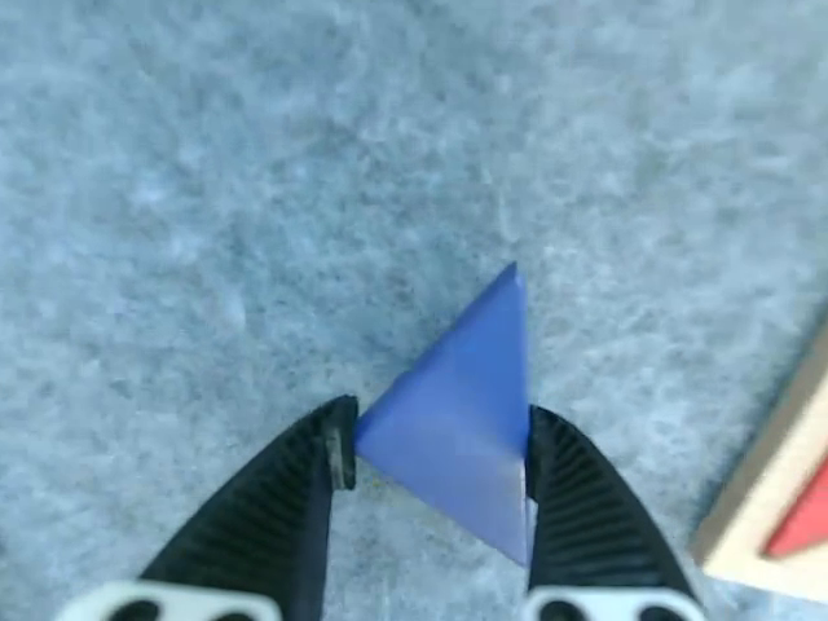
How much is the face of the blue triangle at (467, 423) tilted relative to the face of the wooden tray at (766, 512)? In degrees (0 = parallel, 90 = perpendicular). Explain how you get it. Normal (right, down, forward): [-0.06, 0.30, -0.95]
Other normal: [-0.06, 0.42, -0.91]
Result: 7 deg.
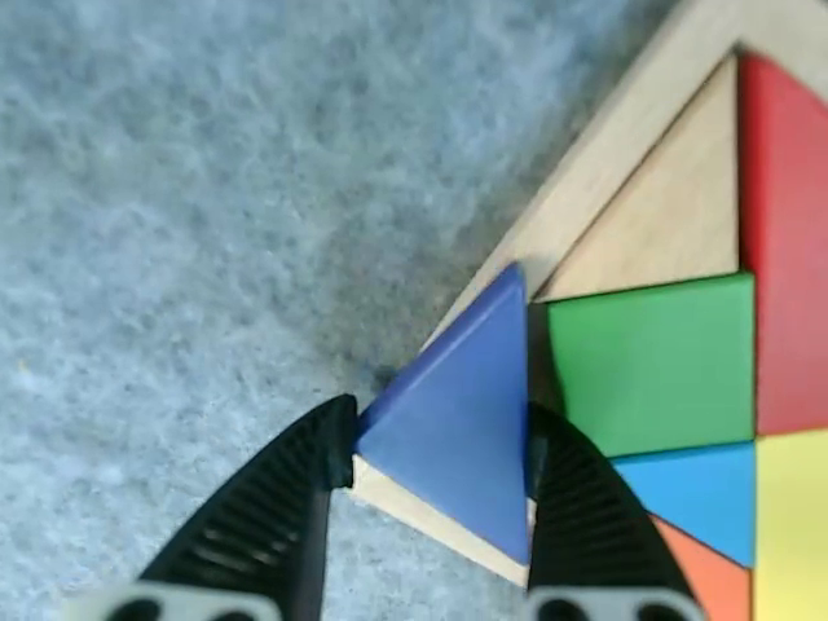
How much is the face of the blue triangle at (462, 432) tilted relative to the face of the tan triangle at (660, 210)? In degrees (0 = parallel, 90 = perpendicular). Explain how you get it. Normal (right, down, forward): [-0.10, 0.41, -0.91]
Other normal: [-0.14, 0.40, -0.91]
Result: 2 deg.
